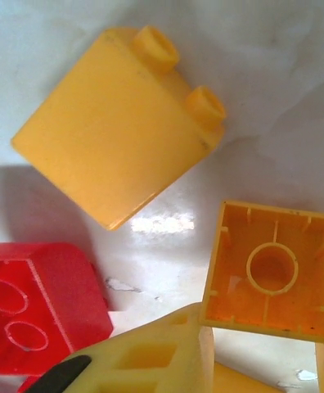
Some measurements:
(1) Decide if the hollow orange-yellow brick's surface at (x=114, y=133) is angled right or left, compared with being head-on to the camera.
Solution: left
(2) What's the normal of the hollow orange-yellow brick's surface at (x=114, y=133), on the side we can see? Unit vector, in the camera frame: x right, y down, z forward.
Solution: x=-0.33, y=0.44, z=-0.83
